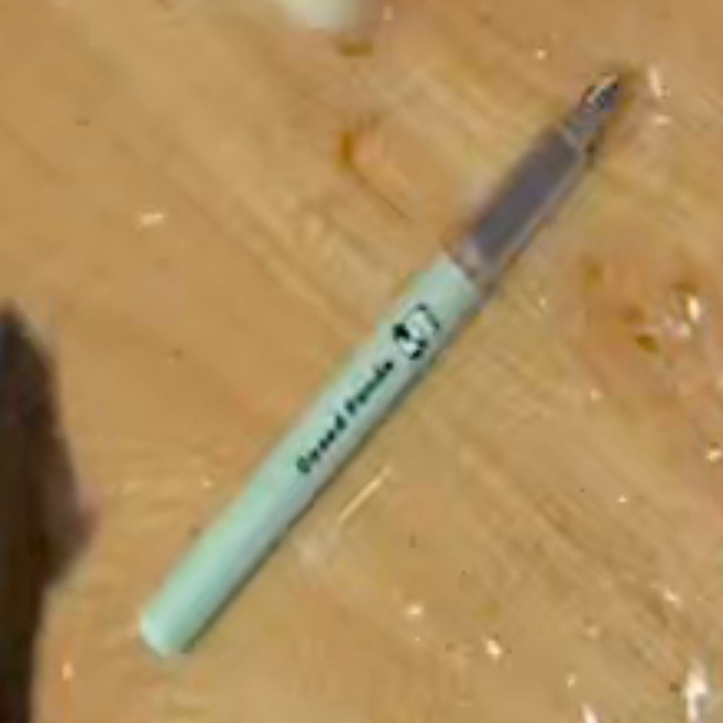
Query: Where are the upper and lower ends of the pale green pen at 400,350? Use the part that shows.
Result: 626,79 and 151,648
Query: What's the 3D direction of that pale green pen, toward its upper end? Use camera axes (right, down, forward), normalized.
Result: x=0.71, y=-0.71, z=0.02
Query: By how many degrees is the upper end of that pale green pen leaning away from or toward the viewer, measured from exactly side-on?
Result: away from the viewer by 2 degrees
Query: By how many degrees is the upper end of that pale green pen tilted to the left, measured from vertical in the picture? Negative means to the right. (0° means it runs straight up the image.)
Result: -40
